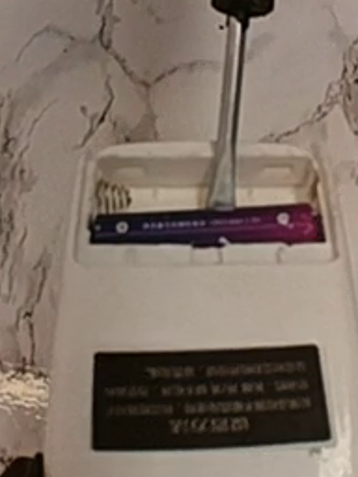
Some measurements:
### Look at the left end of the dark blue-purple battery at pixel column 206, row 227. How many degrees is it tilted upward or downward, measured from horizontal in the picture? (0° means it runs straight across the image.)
down by 1 degree

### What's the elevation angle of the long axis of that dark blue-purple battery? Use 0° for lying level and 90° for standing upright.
10 degrees

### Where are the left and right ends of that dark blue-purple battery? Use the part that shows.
column 90, row 228 and column 323, row 225

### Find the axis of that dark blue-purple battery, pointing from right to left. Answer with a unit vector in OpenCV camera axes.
[-1.00, 0.01, 0.03]

